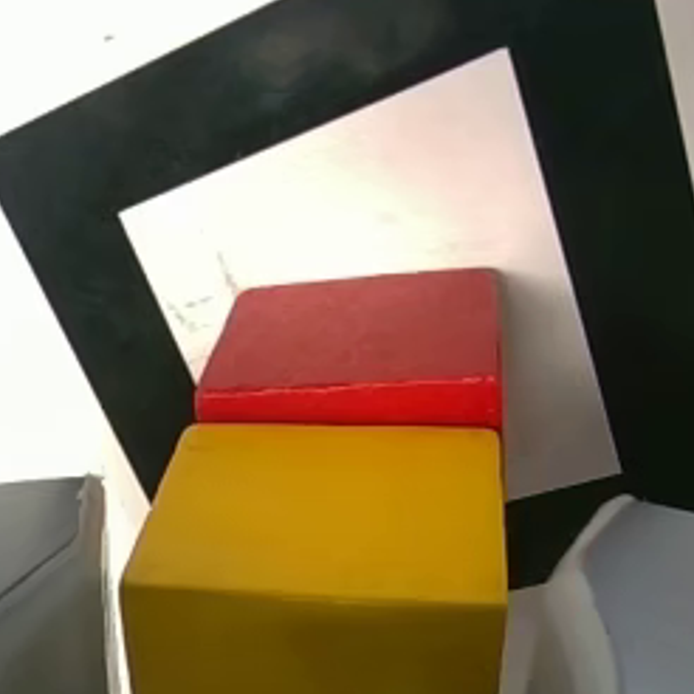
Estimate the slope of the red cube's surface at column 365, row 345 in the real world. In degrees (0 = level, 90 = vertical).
90 degrees
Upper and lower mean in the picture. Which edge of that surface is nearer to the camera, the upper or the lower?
lower
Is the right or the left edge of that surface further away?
left
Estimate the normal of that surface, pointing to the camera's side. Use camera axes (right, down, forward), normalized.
(-0.09, -0.92, -0.38)
